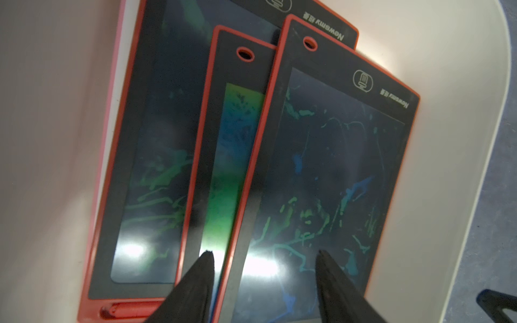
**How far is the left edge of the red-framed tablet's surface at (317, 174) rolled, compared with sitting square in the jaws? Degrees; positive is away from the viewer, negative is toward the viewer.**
-18

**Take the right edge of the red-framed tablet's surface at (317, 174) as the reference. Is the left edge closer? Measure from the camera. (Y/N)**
Y

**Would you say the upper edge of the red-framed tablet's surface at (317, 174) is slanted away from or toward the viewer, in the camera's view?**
toward the viewer

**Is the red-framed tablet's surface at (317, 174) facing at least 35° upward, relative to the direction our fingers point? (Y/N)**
N

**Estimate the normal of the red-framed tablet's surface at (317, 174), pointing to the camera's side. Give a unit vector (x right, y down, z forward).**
x=0.31, y=0.13, z=-0.94

